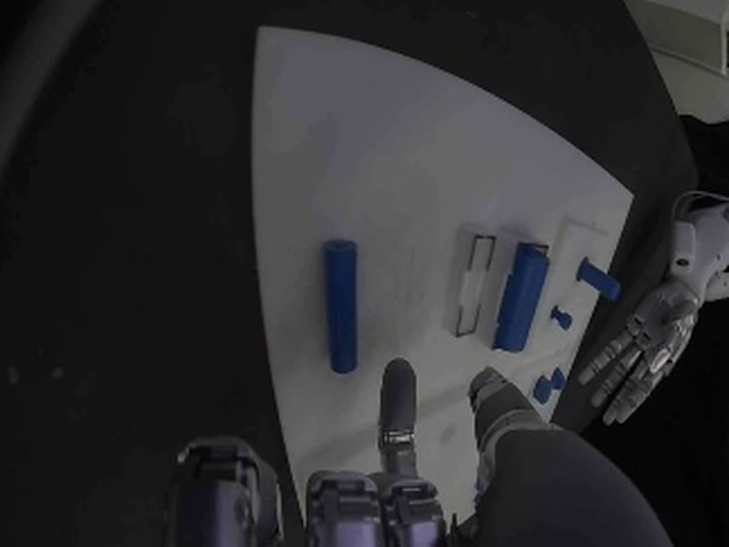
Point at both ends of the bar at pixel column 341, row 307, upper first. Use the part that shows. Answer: column 340, row 239 and column 344, row 373
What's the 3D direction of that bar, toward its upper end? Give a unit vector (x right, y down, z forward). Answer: [0.01, -0.94, -0.34]
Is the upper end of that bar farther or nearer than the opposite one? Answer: Nearer.
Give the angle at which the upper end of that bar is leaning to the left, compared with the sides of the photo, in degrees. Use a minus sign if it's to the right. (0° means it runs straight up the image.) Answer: 2
